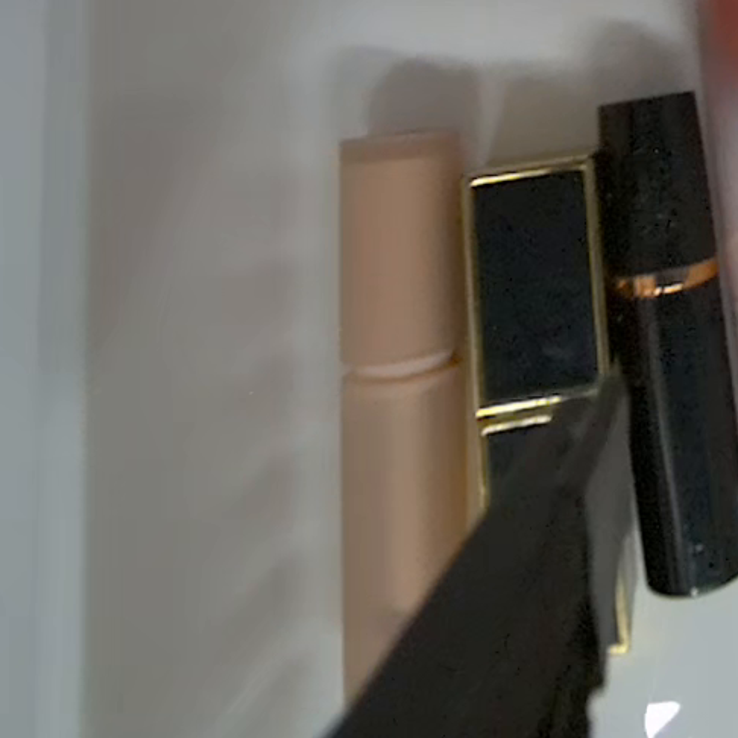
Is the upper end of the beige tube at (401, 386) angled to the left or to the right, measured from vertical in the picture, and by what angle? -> to the right by 1°
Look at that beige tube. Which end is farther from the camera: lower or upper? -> the lower end
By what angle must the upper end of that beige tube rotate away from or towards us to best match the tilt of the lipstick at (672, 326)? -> turn it away from us by 4°
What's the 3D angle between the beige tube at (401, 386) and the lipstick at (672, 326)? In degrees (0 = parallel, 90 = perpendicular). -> 6°
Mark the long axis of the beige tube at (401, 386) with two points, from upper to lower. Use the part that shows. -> (404, 135) and (397, 683)
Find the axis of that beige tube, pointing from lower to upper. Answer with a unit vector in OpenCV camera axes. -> (-0.07, -0.97, -0.22)
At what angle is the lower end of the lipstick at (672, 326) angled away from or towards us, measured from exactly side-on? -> away from us by 11°
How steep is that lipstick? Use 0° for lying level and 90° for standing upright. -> 2°
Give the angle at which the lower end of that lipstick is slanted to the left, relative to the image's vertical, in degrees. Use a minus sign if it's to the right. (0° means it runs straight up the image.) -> -6
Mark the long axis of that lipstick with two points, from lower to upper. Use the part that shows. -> (700, 593) and (648, 97)
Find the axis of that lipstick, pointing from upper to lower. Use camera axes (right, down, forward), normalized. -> (0.14, 0.98, 0.16)
